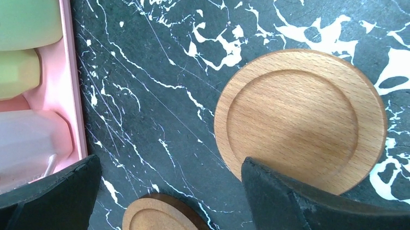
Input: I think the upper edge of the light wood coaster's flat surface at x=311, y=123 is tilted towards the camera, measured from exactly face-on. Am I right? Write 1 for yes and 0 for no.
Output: 1
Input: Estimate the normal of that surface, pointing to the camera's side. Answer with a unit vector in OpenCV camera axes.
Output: [-0.49, 0.17, -0.86]
